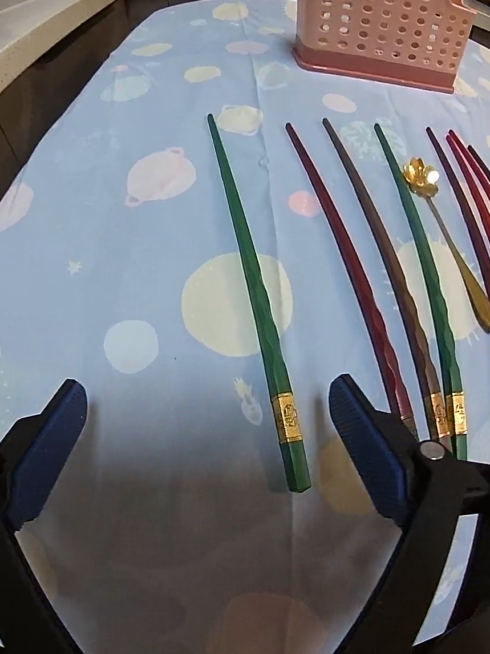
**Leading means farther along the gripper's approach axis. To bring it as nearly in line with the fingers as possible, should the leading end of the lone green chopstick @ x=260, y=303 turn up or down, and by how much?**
Turn it down by 42 deg

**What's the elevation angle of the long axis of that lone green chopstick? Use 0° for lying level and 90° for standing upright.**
1 deg

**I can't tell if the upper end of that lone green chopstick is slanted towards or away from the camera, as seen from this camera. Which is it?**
Away

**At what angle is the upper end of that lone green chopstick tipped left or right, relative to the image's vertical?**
Left by 14 deg

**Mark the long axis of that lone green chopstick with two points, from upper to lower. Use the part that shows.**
x=209, y=114 and x=300, y=492

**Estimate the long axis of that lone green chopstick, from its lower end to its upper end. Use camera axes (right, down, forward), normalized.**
[-0.19, -0.89, 0.41]

